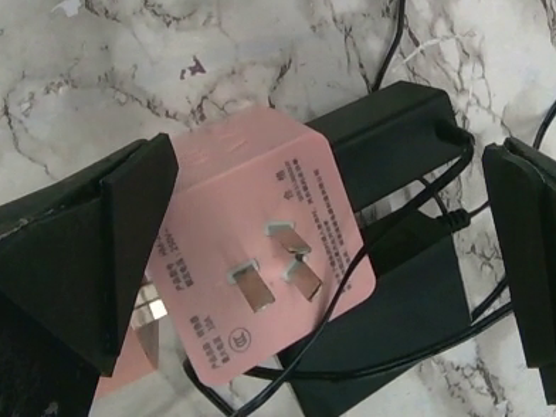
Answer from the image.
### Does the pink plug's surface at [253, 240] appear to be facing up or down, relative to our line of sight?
down

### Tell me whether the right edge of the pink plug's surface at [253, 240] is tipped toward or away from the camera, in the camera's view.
away

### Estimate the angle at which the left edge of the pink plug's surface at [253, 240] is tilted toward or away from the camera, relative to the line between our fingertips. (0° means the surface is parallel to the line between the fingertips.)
toward by 23 deg

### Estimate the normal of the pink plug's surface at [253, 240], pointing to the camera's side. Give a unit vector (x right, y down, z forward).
x=0.27, y=0.31, z=-0.91

